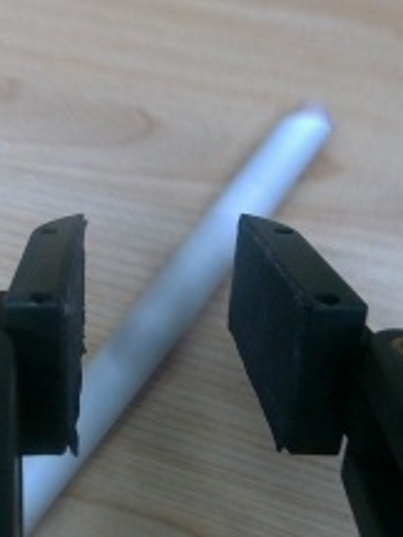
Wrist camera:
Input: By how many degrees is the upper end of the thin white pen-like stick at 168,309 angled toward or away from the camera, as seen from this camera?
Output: away from the camera by 15°
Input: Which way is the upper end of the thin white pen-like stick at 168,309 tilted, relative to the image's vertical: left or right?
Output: right
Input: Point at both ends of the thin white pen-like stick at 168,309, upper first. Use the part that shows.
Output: 313,104 and 17,521
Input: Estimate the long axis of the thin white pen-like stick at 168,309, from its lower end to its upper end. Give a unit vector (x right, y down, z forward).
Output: (0.54, -0.78, 0.31)
